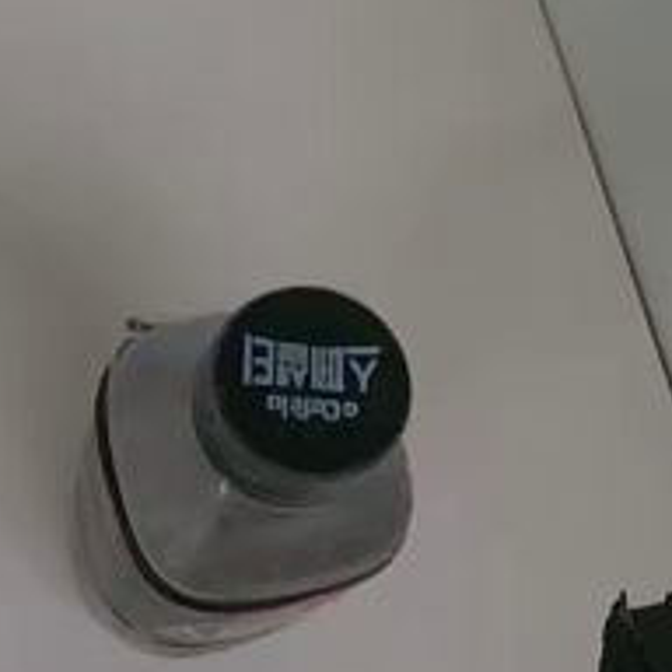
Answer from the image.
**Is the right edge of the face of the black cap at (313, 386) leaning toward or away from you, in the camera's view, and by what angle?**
16° away from me

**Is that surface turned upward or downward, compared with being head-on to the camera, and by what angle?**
20° upward

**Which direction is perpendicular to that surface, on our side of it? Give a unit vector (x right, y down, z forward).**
(0.27, -0.36, -0.89)

